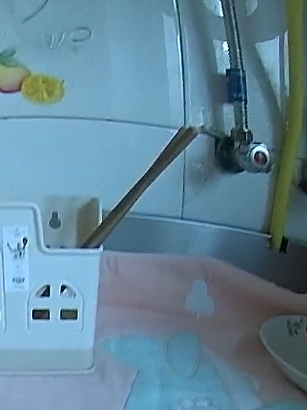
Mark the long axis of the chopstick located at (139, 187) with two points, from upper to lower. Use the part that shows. (194, 126) and (85, 251)
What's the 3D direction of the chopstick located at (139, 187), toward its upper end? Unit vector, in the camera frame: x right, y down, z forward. (0.63, -0.71, -0.32)
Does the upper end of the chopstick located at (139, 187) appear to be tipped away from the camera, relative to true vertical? No.
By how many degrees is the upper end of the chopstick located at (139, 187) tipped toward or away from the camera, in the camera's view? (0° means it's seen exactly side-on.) 19° toward.
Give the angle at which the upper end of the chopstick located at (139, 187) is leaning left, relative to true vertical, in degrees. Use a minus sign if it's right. -35
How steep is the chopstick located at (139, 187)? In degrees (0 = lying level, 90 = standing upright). 52°.
